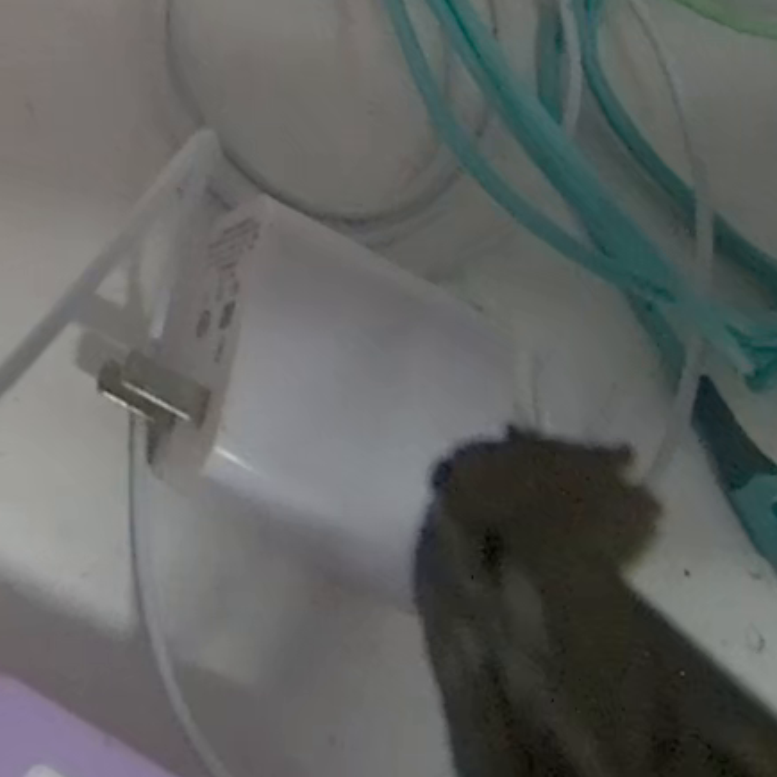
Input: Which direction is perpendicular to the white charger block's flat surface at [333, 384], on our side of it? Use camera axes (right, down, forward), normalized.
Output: x=0.54, y=-0.13, z=-0.83
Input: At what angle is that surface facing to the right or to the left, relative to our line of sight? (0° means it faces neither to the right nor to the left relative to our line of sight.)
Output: to the right by 31 degrees
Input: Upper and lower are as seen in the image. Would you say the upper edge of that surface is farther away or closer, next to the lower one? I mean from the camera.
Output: farther away
